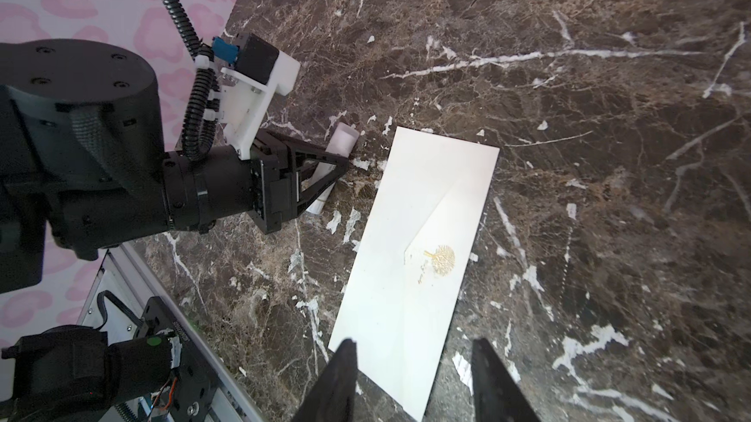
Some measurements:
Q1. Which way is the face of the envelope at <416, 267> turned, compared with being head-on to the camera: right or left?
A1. Left.

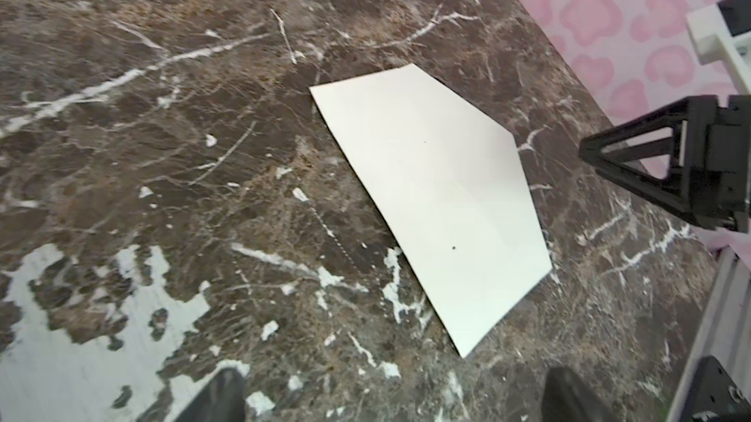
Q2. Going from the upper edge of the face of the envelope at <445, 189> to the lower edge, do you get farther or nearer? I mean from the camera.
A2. Nearer.

